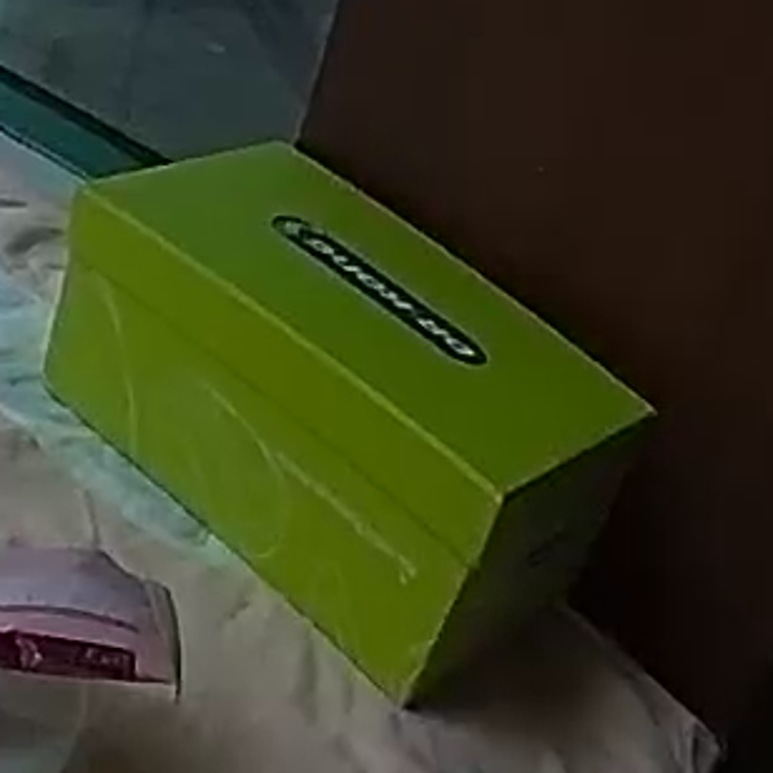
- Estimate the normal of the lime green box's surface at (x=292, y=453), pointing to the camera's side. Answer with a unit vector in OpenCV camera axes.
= x=-0.54, y=0.19, z=-0.82
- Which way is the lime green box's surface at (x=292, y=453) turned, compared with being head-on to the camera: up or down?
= down
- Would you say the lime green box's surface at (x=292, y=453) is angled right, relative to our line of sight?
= nope
